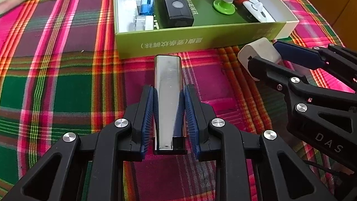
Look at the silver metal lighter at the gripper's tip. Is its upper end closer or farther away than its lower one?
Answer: farther away
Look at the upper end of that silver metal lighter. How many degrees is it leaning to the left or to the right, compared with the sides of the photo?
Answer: to the left by 2°
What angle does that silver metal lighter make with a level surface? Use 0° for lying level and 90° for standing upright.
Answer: 0°
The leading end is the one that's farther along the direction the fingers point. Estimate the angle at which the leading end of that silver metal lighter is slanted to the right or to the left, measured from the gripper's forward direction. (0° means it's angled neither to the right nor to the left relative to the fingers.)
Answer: to the left by 2°
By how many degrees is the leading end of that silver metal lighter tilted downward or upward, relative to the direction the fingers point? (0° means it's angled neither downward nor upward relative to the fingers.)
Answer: upward by 35°
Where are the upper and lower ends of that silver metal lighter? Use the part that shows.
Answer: x=167, y=54 and x=170, y=155
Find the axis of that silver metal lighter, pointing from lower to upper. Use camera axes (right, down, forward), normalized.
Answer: x=-0.06, y=-0.93, z=0.37
